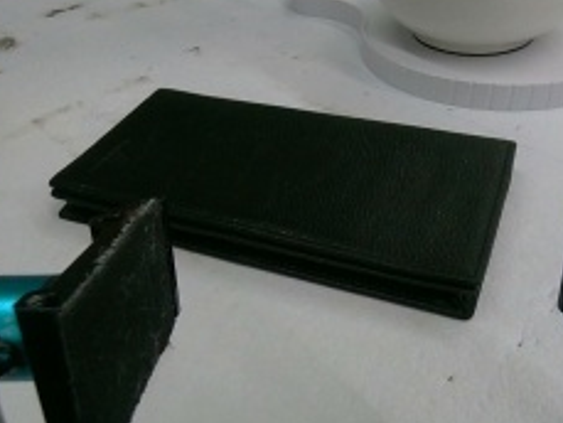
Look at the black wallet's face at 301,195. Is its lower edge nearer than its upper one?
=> yep
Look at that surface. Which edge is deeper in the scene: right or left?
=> the left edge
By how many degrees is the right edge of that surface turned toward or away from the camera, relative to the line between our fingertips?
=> 4° toward the camera
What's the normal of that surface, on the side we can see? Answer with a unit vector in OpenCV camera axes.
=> (-0.12, -0.75, -0.65)
